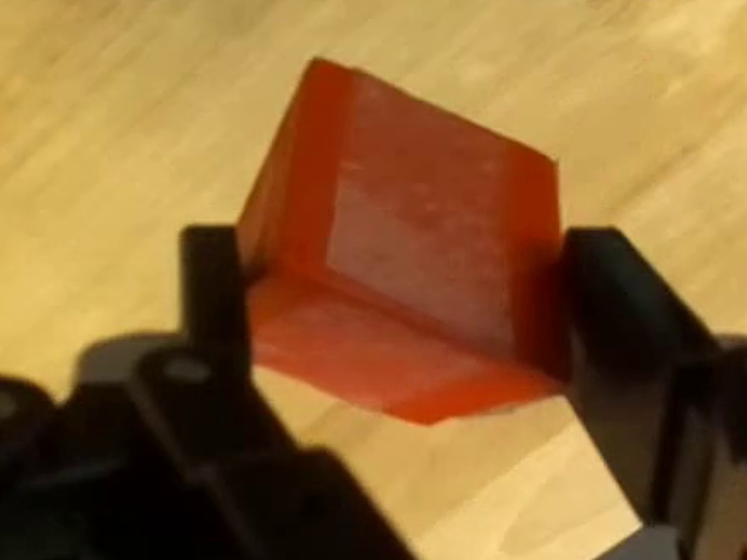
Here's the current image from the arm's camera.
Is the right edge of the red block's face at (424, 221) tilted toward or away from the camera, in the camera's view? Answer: Away.
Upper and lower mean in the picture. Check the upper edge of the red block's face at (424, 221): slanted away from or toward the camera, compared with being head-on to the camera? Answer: Away.
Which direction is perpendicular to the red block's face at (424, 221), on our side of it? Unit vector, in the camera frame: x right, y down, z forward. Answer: x=0.41, y=-0.51, z=-0.75
